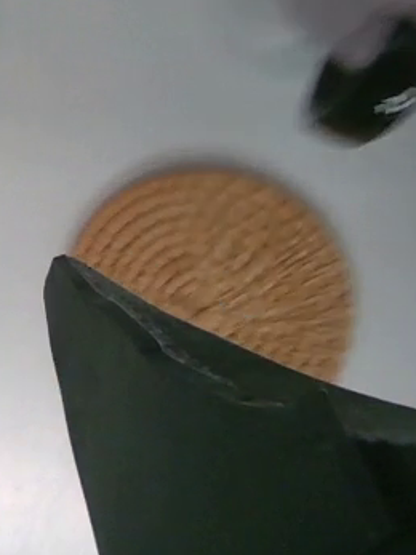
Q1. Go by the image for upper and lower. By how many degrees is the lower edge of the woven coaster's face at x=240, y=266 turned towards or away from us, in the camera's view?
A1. 5° away

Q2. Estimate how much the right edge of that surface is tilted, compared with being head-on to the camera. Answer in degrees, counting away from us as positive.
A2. 12

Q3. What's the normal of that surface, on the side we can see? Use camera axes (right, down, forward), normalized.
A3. x=0.17, y=0.10, z=-0.98

